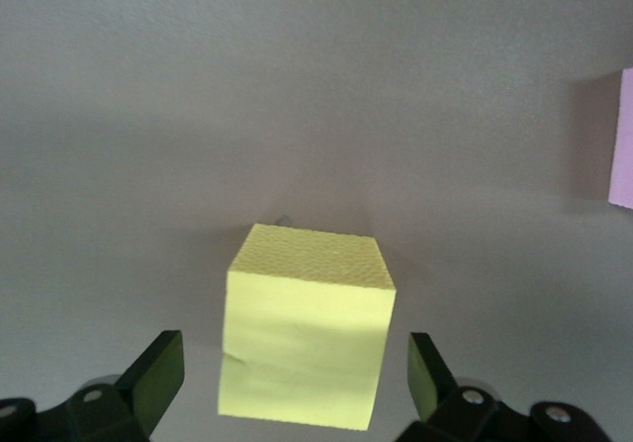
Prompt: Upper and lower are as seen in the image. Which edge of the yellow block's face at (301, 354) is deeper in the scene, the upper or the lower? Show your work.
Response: Normal (right, down, forward): x=-0.02, y=0.23, z=-0.97
Result: the lower edge

